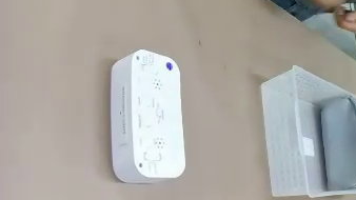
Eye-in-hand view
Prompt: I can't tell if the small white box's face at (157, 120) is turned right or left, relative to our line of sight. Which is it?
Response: right

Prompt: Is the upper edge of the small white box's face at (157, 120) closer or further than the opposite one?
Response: further

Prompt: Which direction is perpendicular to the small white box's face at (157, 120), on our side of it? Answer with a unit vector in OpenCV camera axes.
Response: (0.65, -0.25, -0.72)

